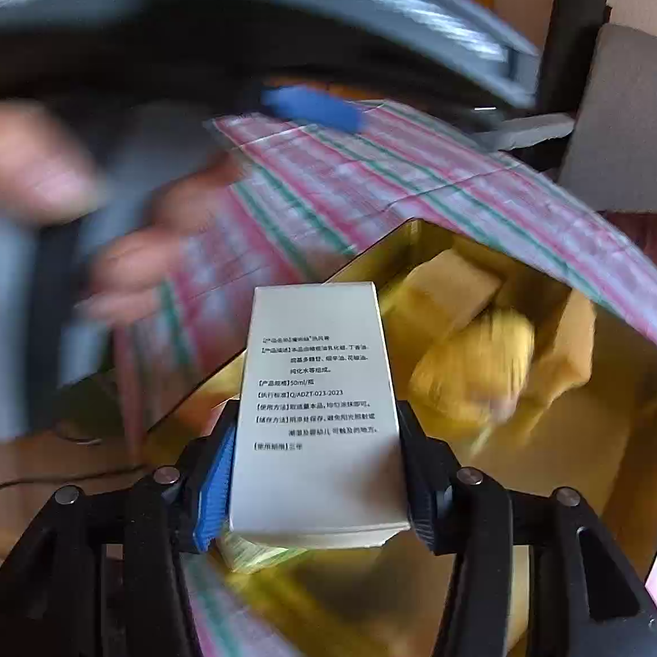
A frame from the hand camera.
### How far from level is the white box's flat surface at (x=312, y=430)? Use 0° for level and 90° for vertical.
3 degrees

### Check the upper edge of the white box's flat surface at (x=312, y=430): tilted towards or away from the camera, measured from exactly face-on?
away from the camera

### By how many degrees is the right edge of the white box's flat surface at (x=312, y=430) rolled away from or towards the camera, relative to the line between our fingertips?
towards the camera by 5 degrees

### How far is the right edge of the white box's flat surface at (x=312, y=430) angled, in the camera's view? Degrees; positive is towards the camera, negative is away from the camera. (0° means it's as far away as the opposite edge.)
5

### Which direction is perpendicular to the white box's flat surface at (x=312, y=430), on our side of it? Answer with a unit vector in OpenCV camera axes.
x=-0.05, y=-0.64, z=-0.76

